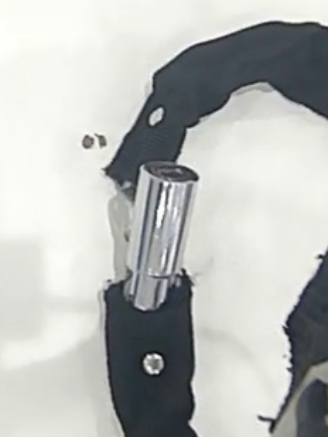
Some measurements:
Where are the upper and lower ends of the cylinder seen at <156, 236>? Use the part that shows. <168, 161> and <143, 311>
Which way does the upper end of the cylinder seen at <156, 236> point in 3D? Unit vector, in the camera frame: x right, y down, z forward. [0.16, -0.91, -0.39]
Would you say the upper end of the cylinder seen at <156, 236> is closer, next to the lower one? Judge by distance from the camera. Yes.
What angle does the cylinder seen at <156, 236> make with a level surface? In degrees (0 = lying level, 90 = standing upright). 30°.
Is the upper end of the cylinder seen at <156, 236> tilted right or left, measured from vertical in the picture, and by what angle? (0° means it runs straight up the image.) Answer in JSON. {"direction": "right", "degrees": 10}
